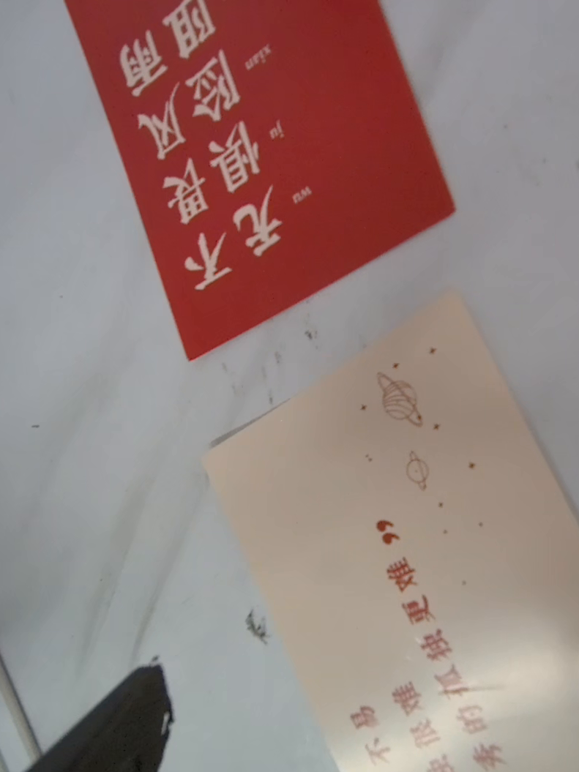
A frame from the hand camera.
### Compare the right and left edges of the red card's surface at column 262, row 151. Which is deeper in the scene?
The left edge

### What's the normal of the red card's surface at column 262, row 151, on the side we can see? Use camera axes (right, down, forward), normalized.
(-0.52, 0.00, -0.86)

